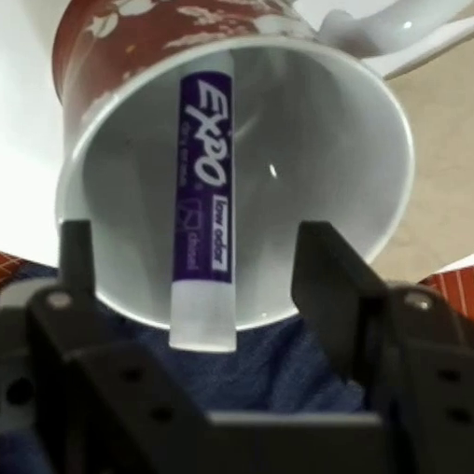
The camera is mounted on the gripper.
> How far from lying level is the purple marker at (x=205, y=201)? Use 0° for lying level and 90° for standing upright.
47 degrees
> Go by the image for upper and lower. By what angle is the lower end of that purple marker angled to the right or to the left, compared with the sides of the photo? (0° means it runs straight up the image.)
left by 1 degree
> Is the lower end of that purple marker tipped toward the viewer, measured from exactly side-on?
yes
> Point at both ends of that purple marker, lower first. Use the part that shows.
(x=202, y=351) and (x=209, y=52)
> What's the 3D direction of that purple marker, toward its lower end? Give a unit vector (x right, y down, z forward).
[-0.02, 0.98, -0.18]
